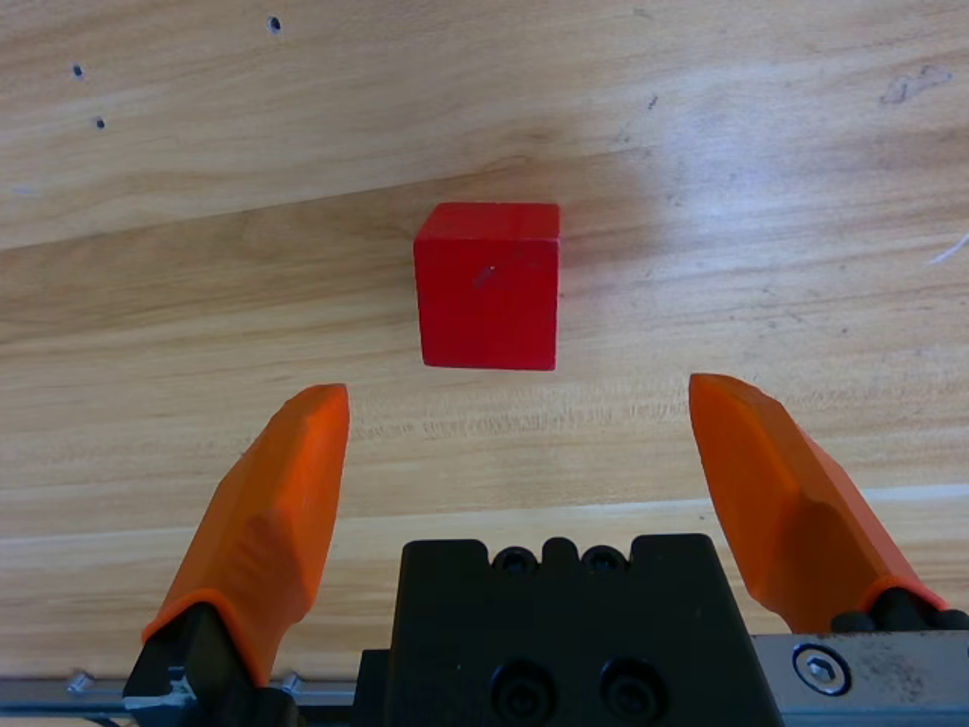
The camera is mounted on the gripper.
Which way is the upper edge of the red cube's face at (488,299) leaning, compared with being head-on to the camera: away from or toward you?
Toward me
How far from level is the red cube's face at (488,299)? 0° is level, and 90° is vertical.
3 degrees
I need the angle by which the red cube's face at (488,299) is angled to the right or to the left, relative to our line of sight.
To the left by 8 degrees
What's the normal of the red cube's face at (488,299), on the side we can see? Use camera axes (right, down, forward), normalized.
(-0.13, 0.50, -0.86)
